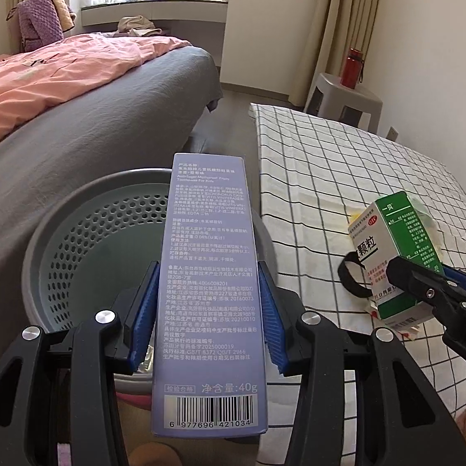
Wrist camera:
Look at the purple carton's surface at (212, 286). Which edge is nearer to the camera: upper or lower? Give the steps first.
Normal (right, down, forward): x=0.17, y=-0.56, z=-0.81
Result: lower
